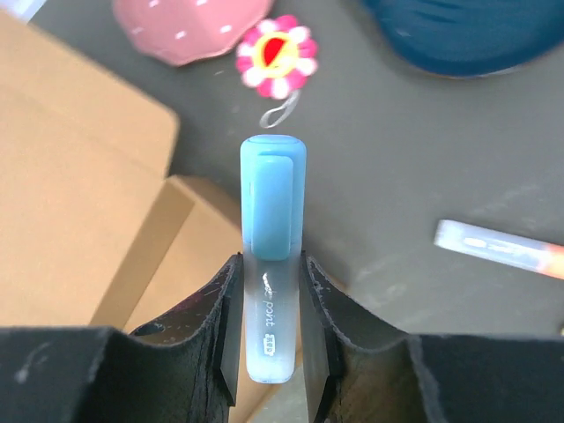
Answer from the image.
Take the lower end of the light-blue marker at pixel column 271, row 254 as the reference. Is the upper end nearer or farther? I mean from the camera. nearer
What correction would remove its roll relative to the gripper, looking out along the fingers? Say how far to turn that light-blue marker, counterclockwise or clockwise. 0 degrees
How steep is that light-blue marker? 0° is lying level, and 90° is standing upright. 18 degrees
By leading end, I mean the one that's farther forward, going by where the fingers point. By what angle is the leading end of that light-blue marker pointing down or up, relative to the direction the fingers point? 64 degrees up
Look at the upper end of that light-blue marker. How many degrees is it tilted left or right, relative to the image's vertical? 0 degrees
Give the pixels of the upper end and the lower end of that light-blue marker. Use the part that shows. column 272, row 135 and column 270, row 382
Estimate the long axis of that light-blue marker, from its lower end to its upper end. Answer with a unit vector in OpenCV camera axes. (0.02, -0.92, -0.39)
